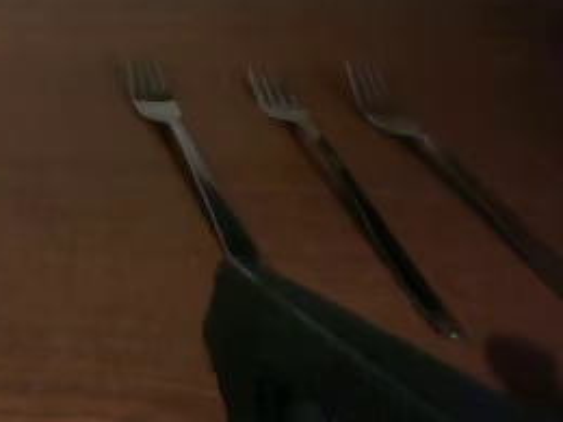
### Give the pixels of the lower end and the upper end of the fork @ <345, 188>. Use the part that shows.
<455, 340> and <255, 62>

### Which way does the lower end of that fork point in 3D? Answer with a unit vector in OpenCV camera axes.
x=0.31, y=0.66, z=-0.68

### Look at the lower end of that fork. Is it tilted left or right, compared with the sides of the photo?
Right

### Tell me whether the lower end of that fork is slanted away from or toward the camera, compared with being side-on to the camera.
Toward the camera

